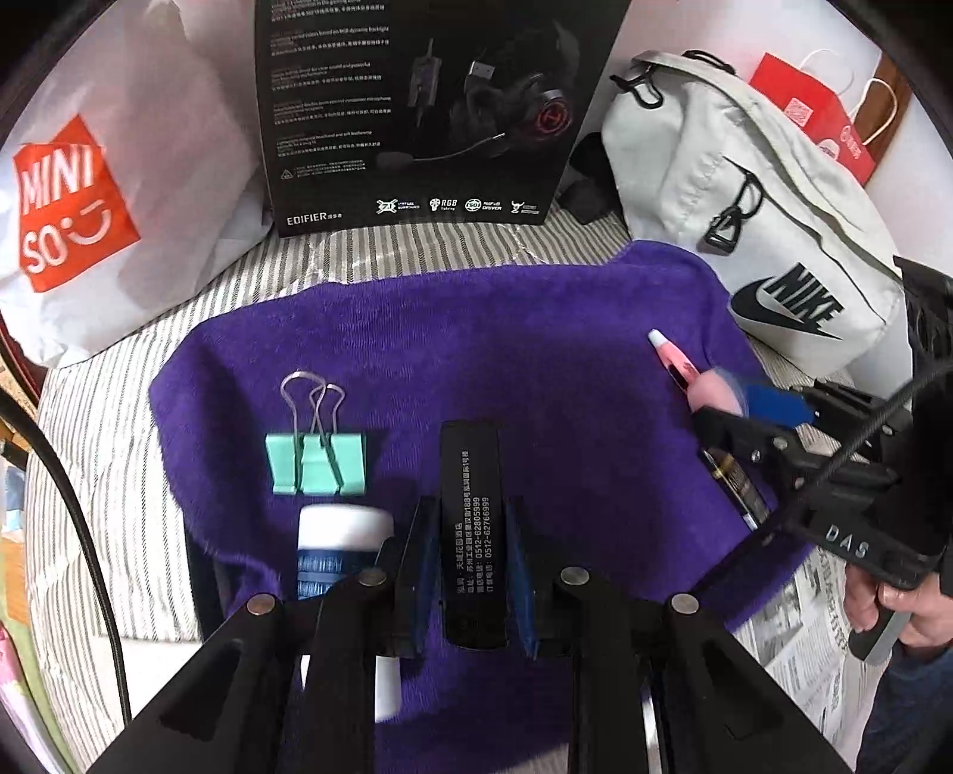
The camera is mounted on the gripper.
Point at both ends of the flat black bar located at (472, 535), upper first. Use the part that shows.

(468, 419) and (475, 650)

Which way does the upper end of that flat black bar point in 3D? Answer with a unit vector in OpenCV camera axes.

[-0.03, -0.88, 0.48]

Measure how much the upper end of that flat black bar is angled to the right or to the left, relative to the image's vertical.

2 deg to the left.

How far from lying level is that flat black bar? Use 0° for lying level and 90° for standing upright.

3 deg.

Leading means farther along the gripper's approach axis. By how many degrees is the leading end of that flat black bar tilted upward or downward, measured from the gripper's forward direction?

50 deg upward.

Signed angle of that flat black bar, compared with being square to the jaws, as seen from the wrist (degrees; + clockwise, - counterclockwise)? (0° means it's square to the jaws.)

-2

